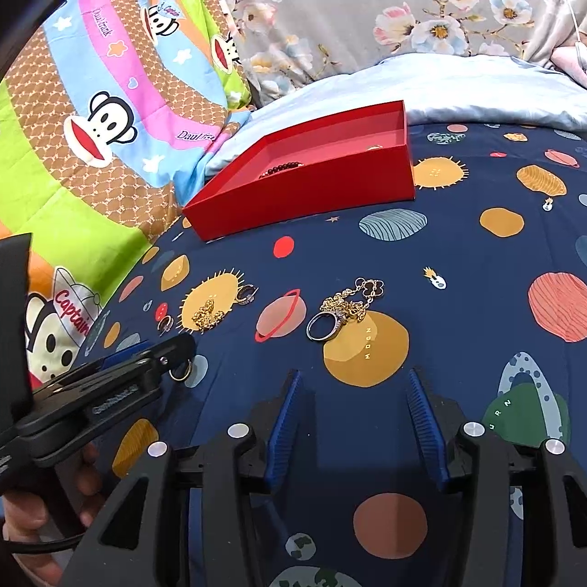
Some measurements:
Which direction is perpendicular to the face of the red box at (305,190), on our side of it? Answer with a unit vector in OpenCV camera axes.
x=-0.27, y=0.75, z=-0.60
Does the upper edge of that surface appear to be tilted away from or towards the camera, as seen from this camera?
Towards.
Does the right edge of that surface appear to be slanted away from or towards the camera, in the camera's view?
Towards.
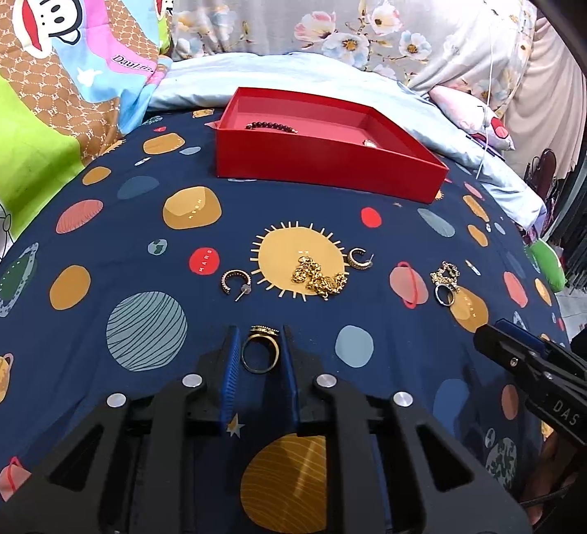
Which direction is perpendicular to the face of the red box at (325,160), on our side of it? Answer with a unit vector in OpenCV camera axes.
x=0.08, y=0.78, z=-0.62
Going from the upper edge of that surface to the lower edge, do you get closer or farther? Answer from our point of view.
Farther.
